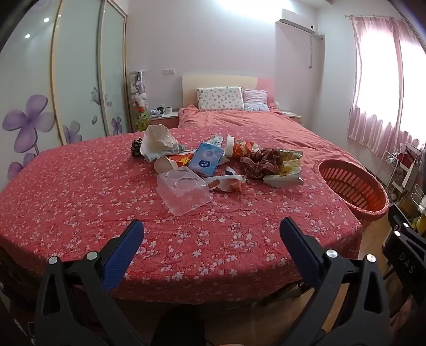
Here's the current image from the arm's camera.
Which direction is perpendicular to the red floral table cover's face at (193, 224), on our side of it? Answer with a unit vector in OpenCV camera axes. [0.01, -0.85, -0.53]
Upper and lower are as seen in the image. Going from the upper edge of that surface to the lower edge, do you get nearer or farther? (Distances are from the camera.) nearer
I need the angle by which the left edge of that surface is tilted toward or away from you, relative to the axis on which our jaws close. 0 degrees
